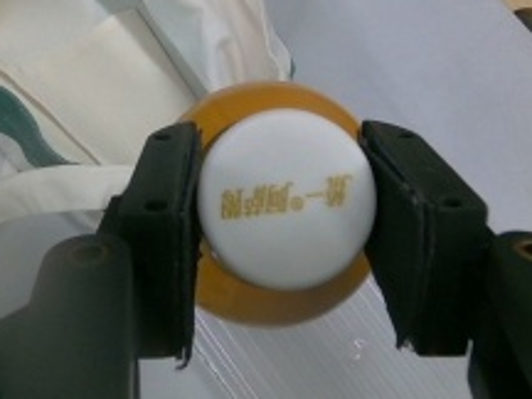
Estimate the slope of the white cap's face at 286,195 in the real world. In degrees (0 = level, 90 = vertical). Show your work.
Normal (right, down, forward): [0.13, 0.04, -0.99]
Up: [0.09, -0.01, -1.00]
Result: 4°

